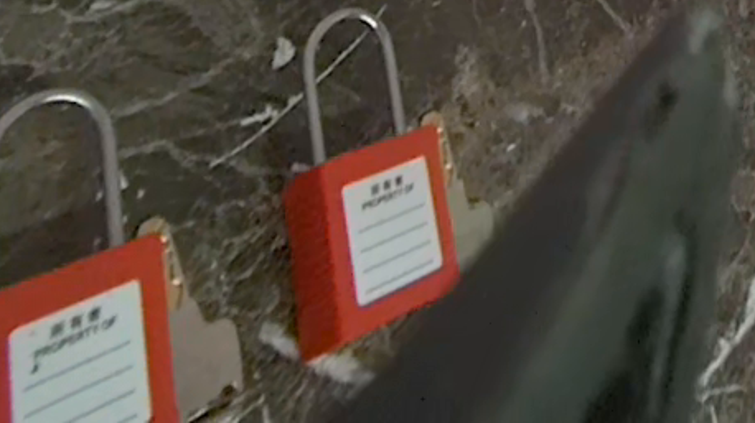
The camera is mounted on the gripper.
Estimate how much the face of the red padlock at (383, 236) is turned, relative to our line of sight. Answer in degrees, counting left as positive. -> -32
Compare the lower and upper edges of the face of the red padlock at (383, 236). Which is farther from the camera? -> Upper
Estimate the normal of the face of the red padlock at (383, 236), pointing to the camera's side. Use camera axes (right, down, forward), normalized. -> (0.52, -0.20, -0.83)
